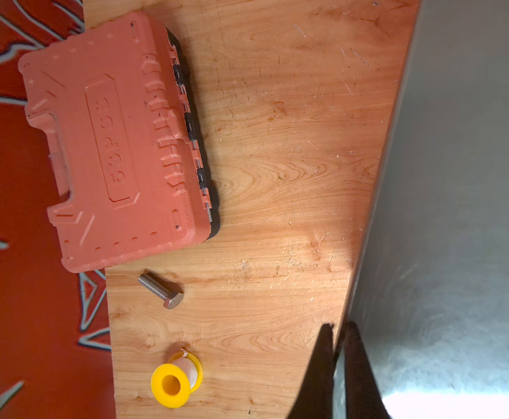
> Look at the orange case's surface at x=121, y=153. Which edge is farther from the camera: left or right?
the left edge
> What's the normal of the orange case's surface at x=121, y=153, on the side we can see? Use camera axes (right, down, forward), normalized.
x=-0.44, y=0.06, z=-0.90
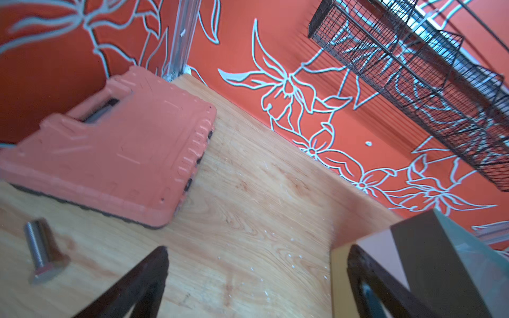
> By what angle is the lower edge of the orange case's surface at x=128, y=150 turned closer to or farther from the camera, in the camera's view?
closer to the camera by 38 degrees
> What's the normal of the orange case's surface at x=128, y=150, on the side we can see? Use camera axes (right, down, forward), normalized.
x=0.44, y=-0.59, z=-0.67
